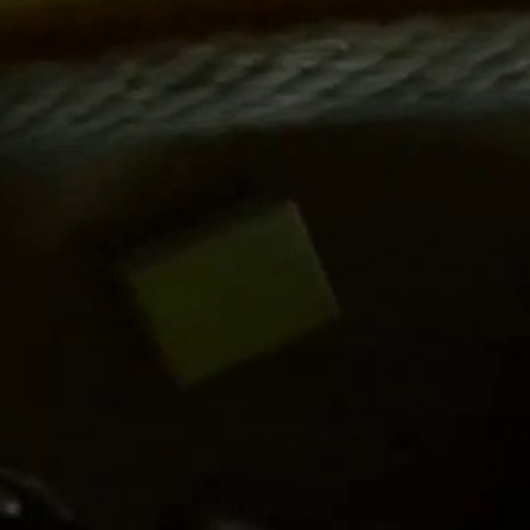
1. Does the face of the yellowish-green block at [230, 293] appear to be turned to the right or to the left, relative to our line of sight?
right
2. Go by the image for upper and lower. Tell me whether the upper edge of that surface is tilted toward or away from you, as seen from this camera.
toward
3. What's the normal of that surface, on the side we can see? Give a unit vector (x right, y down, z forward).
(0.41, 0.31, -0.86)
